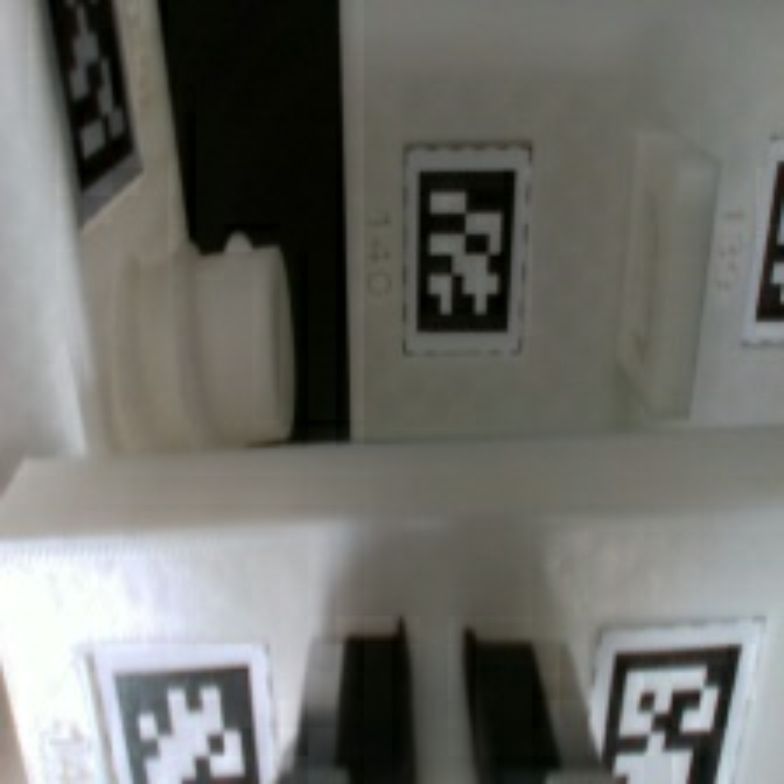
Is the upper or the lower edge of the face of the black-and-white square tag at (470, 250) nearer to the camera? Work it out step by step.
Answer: Normal (right, down, forward): (0.00, 0.40, -0.92)
Result: upper
